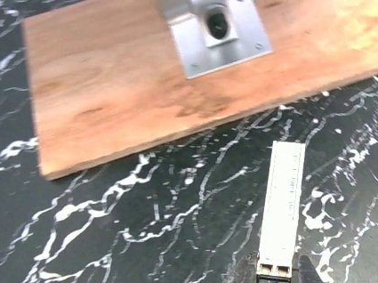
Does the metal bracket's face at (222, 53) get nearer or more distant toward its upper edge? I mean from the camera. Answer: More distant.
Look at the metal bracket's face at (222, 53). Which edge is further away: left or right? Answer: The left edge.
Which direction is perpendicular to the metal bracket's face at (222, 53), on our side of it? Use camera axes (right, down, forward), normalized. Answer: (-0.31, -0.47, -0.83)
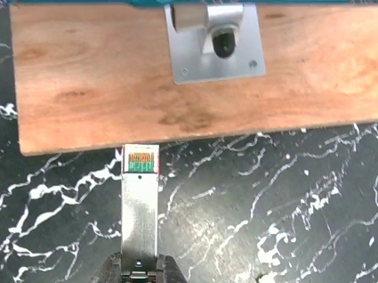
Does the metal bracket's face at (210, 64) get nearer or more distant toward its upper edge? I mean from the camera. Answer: More distant.
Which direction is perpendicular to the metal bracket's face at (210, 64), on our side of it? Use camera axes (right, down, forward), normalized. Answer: (0.07, -0.24, -0.97)
